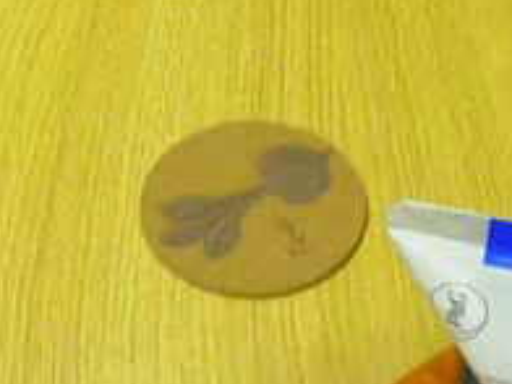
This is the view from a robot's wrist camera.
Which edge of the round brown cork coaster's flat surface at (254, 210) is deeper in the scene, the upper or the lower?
The upper edge

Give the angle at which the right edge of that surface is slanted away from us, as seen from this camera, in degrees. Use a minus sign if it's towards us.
-5

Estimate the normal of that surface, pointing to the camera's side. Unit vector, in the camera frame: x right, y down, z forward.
x=-0.07, y=-0.53, z=-0.84

